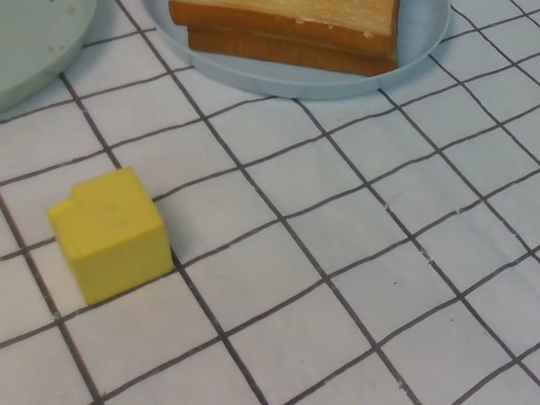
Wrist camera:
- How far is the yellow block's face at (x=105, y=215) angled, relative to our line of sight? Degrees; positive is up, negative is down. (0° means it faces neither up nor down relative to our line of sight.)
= 38
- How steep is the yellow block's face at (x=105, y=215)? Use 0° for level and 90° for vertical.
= 1 degree.
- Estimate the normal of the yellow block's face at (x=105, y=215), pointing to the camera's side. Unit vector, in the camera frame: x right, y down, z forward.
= (-0.02, -0.62, -0.78)
